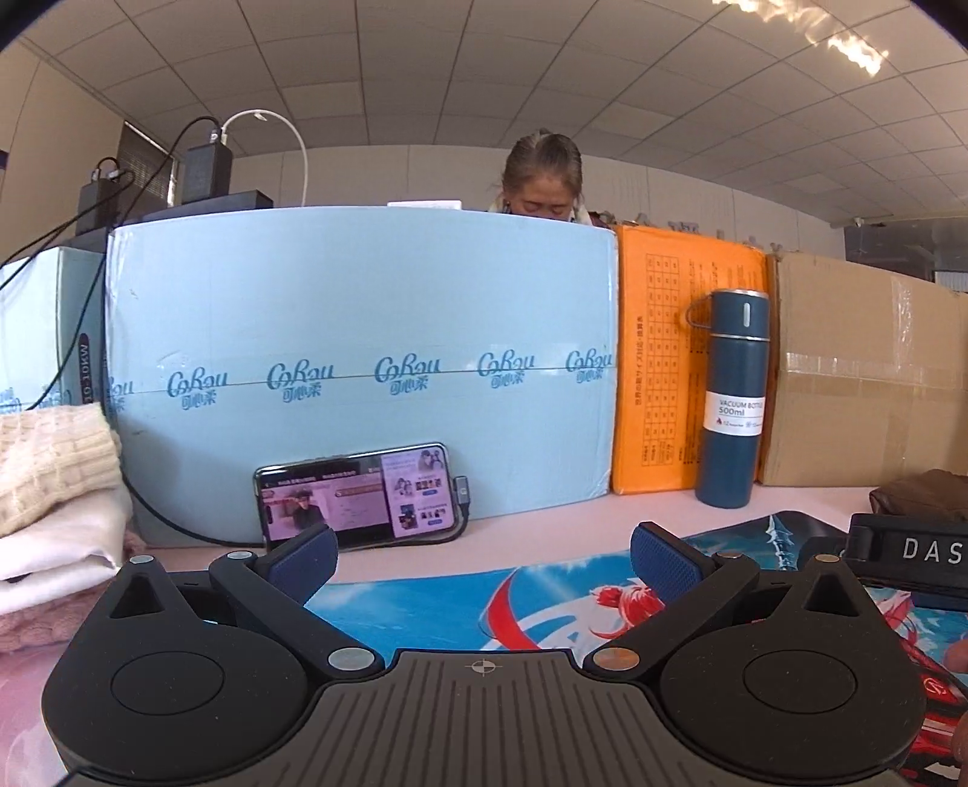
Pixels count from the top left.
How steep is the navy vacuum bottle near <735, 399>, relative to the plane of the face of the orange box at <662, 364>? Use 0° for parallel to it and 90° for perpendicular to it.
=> 2 deg
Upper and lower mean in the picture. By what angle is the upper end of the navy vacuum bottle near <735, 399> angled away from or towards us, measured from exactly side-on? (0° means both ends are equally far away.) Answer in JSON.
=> {"direction": "towards", "degrees": 3}
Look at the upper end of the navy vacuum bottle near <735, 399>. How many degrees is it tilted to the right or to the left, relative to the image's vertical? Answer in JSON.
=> {"direction": "right", "degrees": 5}
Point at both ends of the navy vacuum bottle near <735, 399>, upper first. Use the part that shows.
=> <740, 289> and <720, 508>
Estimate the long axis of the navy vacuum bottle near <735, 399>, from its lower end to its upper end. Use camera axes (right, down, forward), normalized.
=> x=0.05, y=-0.99, z=-0.09
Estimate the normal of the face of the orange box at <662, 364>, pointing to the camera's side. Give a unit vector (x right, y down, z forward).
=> x=0.03, y=0.05, z=-1.00
